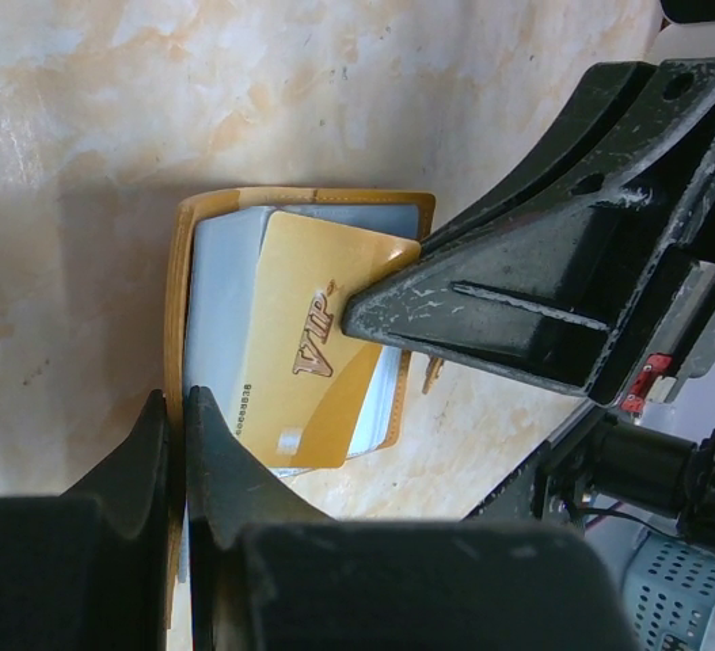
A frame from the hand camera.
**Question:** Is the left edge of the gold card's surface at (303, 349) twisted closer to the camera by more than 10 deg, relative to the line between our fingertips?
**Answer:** yes

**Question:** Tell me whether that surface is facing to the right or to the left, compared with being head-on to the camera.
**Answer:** right

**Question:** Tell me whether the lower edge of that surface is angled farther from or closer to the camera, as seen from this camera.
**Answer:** farther

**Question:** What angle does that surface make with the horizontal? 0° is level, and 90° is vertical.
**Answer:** 14 deg

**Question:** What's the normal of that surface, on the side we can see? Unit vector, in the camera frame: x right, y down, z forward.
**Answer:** (0.65, 0.34, -0.68)

